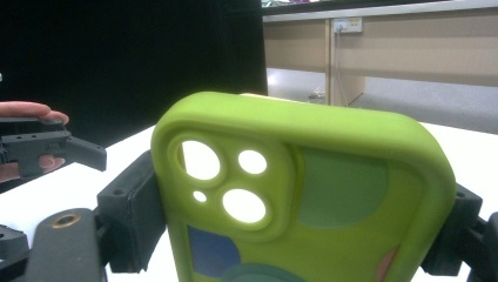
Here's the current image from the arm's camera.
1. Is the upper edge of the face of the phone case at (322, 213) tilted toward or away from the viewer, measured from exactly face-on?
Toward.
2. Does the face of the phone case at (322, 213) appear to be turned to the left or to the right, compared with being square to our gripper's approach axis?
Left.
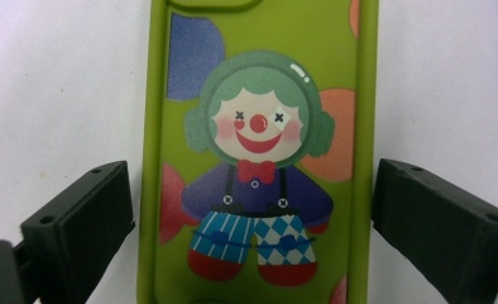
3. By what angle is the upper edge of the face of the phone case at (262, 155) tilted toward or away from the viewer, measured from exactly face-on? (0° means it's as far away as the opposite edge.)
0 deg.
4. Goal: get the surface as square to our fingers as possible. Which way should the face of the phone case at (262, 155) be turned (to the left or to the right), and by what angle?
Turn it 4 deg right.
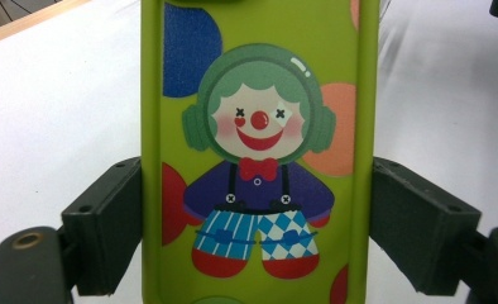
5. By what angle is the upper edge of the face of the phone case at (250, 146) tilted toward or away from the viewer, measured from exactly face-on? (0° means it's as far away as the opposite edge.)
4 deg toward.
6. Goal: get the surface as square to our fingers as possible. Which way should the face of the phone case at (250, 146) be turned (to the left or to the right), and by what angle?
Turn it 2 deg right.
